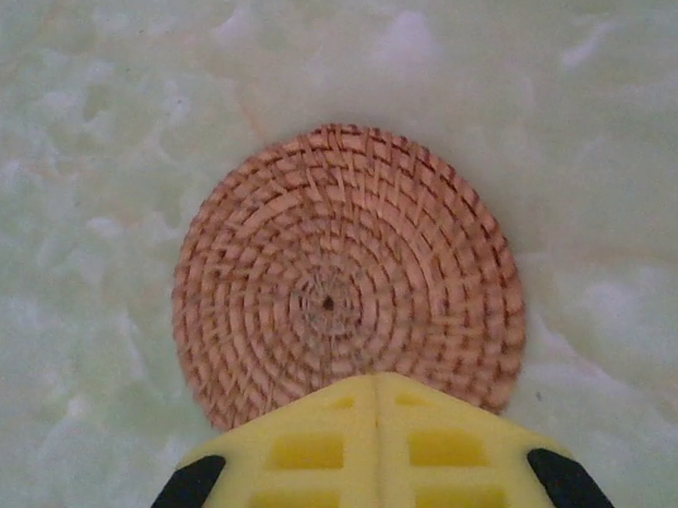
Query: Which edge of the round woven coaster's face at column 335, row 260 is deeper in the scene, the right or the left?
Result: The left edge.
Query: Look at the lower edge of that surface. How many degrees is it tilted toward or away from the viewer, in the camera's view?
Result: 2° away from the viewer.
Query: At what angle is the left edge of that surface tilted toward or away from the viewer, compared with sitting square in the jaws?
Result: 13° away from the viewer.
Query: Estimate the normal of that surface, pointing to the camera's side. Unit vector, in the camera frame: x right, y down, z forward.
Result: (-0.30, 0.03, -0.95)
